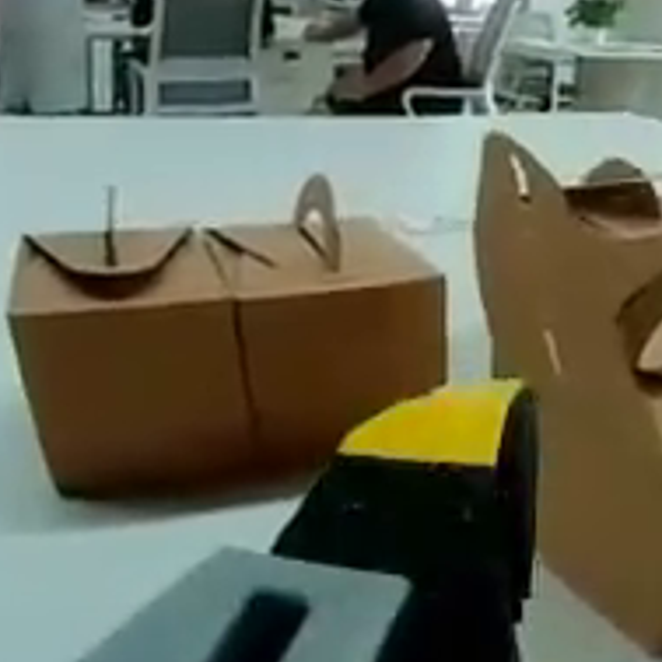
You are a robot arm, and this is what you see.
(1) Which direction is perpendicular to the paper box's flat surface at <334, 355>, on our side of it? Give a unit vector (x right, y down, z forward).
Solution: x=0.31, y=0.39, z=-0.87
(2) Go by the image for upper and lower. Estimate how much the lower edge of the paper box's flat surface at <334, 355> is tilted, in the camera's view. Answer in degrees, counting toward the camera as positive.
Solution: -26
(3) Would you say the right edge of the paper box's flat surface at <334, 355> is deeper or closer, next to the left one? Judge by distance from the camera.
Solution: Deeper
